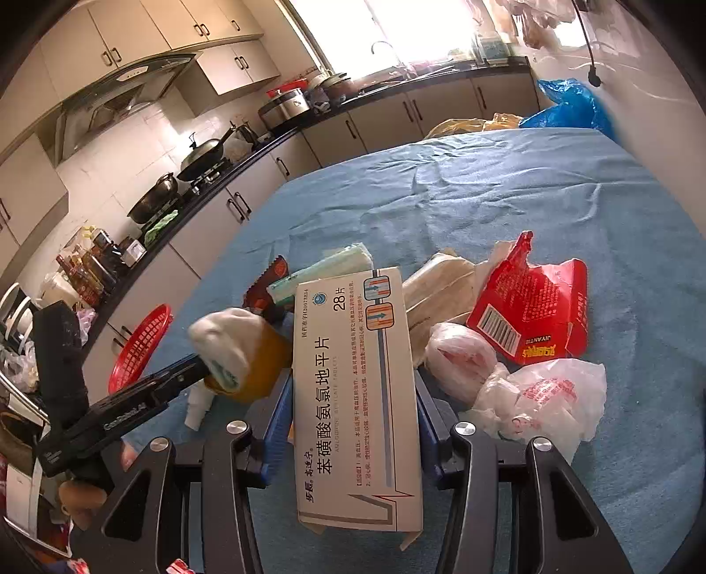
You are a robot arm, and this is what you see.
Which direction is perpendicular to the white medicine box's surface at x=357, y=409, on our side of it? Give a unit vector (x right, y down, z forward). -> x=-0.26, y=-0.50, z=-0.83
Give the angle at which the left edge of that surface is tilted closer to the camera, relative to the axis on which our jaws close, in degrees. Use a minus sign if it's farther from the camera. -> -17
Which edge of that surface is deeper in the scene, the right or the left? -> left
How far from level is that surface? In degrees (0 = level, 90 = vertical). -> 18 deg
